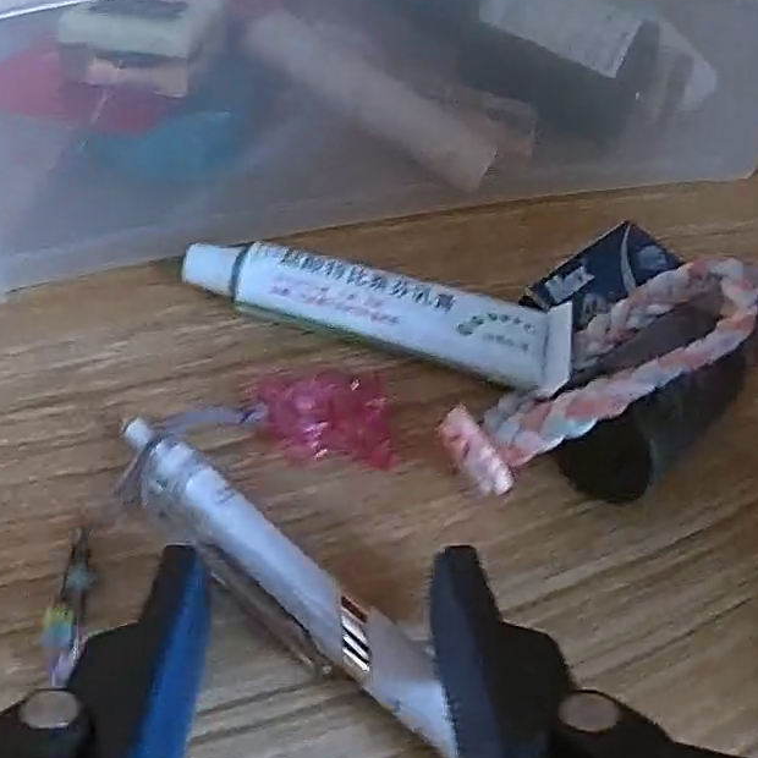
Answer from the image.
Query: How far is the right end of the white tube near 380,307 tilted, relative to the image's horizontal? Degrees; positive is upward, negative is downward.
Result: -16
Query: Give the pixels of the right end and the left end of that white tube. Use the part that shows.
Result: 573,364 and 185,255
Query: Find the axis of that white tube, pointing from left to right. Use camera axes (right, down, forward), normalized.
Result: x=0.96, y=0.27, z=0.01
